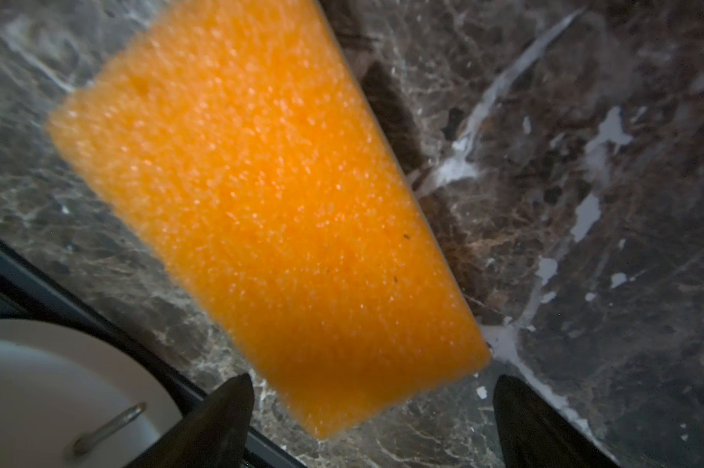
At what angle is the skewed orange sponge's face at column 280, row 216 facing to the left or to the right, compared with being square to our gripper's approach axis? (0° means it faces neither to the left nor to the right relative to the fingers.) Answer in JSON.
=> {"direction": "none", "degrees": 0}
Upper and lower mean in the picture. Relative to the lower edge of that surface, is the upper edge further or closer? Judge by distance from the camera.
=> Closer.
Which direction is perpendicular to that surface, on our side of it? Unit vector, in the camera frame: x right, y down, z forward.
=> x=-0.06, y=0.31, z=-0.95
